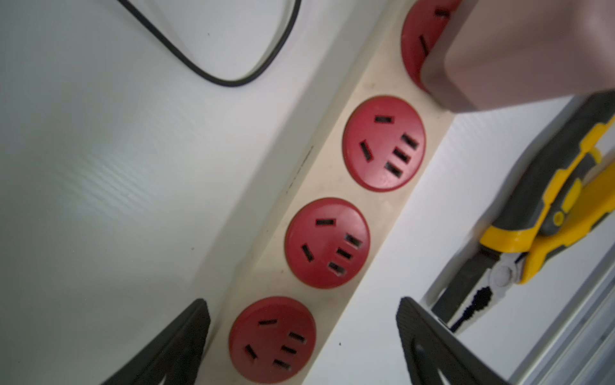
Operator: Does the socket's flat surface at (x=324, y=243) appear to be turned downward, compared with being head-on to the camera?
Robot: Yep.
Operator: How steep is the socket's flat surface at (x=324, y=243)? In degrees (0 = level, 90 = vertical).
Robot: 2 degrees.
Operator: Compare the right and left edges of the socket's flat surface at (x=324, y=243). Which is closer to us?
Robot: Left.
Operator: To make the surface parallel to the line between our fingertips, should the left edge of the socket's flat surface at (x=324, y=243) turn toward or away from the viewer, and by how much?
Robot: Turn it away from the viewer by 8 degrees.
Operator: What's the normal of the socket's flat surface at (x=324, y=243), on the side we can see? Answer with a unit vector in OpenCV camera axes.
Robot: [0.16, 0.17, -0.97]
